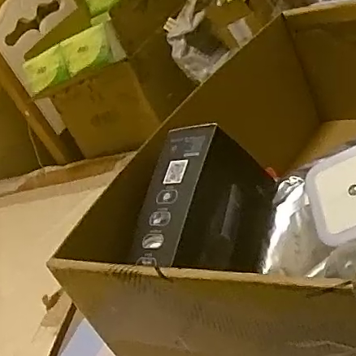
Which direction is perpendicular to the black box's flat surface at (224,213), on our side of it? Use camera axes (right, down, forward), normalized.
x=0.70, y=-0.08, z=-0.71
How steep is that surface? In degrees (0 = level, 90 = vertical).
87 degrees.
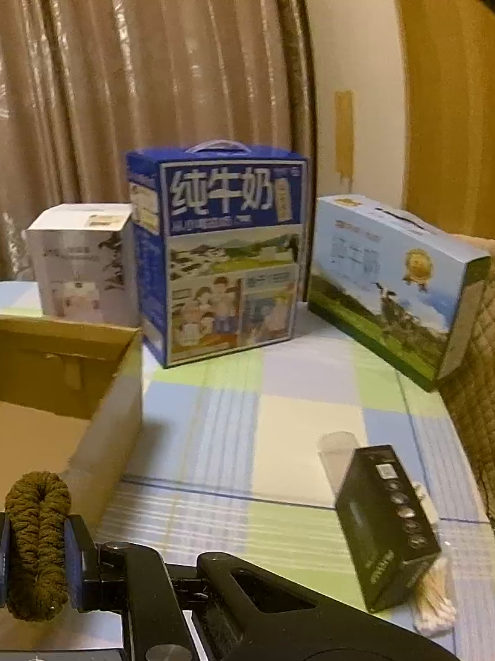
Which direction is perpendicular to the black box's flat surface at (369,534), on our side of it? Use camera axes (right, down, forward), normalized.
x=-0.96, y=0.03, z=-0.26
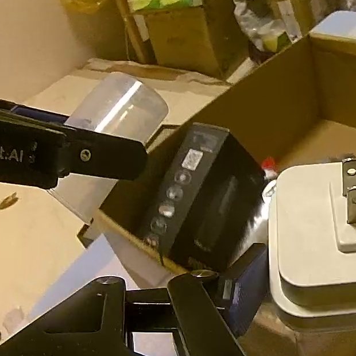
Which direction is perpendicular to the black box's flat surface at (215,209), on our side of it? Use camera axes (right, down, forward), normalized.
x=0.64, y=0.22, z=-0.74
